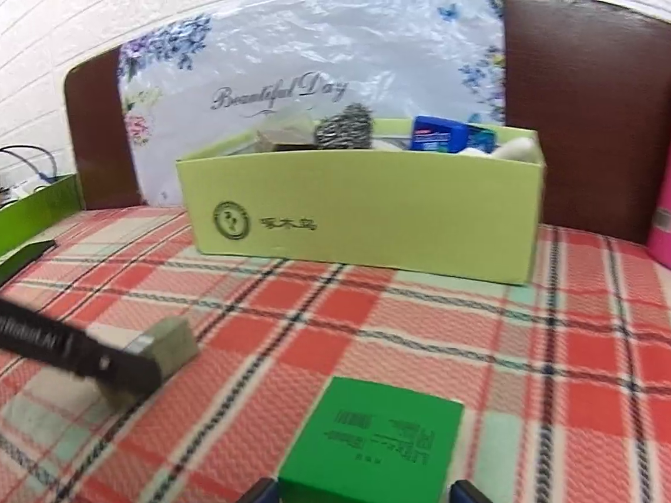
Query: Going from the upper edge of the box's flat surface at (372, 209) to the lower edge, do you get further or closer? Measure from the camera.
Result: Further
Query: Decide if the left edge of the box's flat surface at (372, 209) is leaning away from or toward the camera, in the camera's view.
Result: Away
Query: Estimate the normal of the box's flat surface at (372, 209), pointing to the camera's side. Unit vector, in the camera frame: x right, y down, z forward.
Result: (-0.36, 0.45, -0.82)
